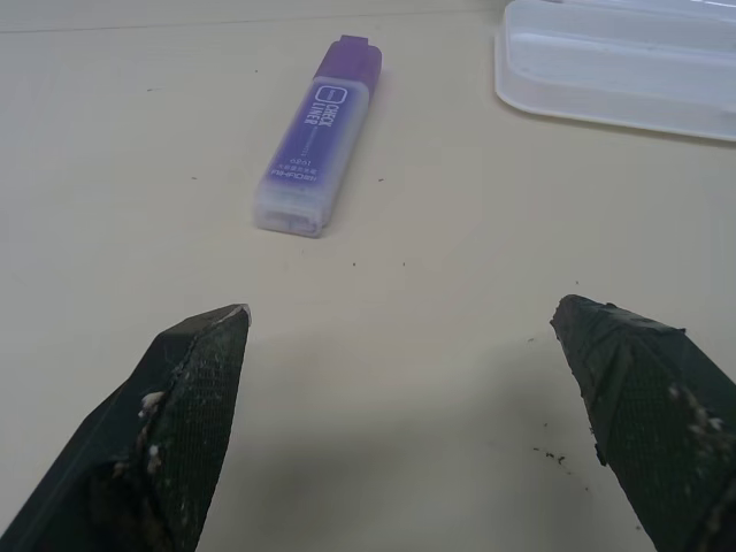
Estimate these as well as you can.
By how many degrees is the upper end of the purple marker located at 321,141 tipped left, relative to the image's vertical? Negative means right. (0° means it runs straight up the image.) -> -22
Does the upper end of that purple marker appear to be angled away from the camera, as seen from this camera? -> yes
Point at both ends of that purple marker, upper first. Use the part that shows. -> 363,36 and 283,236
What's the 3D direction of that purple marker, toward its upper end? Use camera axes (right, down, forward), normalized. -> [0.19, -0.79, 0.58]
